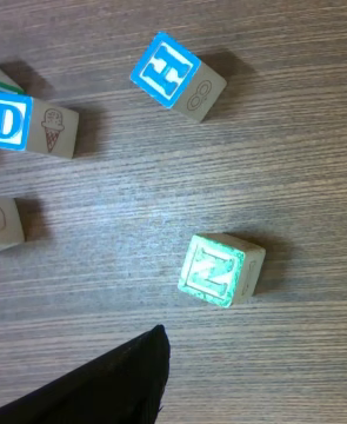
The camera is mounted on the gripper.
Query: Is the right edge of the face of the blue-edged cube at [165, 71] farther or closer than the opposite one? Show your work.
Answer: Normal (right, down, forward): x=-0.51, y=-0.01, z=-0.86
Result: closer
